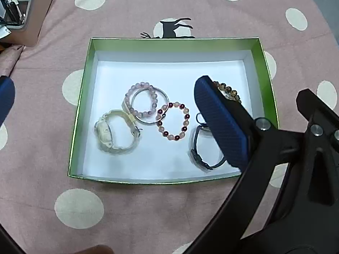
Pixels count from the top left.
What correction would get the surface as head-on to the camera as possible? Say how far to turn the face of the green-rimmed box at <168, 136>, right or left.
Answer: turn it left by 9 deg
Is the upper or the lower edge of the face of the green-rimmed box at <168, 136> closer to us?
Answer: lower
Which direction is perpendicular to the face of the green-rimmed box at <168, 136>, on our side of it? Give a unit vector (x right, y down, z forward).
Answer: (0.15, -0.19, -0.97)
